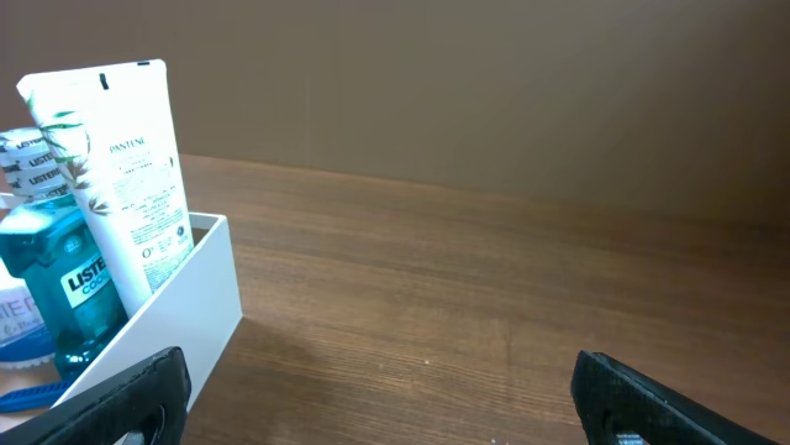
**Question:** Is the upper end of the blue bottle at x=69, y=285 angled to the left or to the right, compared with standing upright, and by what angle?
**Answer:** To the right by 2°

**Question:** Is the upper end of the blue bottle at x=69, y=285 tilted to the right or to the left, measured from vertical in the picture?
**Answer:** To the left

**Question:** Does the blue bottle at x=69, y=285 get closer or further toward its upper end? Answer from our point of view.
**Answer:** Closer

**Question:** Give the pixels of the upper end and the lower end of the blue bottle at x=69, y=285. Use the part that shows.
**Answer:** x=36, y=199 and x=100, y=367

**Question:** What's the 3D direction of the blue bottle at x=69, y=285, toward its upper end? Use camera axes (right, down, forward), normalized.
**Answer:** [0.10, -0.87, -0.48]

